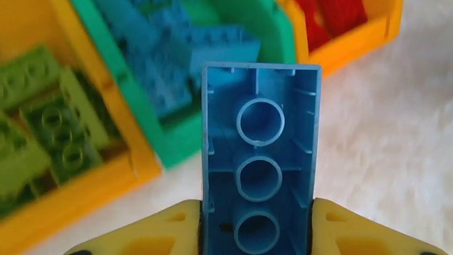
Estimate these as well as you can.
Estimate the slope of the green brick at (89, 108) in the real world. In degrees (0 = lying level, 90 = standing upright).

1°

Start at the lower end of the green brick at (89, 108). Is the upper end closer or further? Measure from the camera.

further

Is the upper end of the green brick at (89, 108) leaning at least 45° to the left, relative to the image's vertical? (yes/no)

no

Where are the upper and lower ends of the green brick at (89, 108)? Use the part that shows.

(65, 68) and (111, 147)

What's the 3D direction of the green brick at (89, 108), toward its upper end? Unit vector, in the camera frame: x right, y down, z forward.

[-0.55, -0.82, 0.13]

